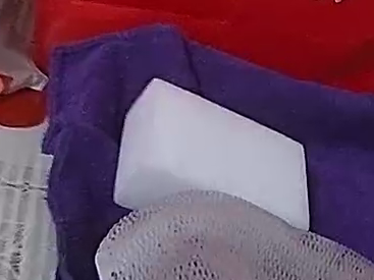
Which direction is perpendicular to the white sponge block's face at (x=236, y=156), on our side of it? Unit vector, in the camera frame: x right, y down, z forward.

x=0.46, y=-0.46, z=-0.76

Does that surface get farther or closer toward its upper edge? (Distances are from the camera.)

Farther.

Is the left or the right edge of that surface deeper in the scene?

Right.

